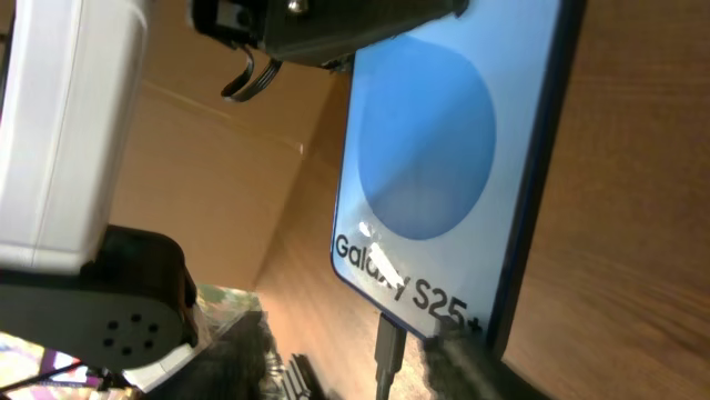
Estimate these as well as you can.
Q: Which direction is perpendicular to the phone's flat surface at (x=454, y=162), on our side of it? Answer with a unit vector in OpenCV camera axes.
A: [-0.80, -0.01, -0.59]
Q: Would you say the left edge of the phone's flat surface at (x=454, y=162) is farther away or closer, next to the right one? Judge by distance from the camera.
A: Farther away.
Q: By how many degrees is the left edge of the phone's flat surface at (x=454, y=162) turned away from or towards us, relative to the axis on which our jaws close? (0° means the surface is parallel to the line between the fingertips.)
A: Away from us by 54 degrees.
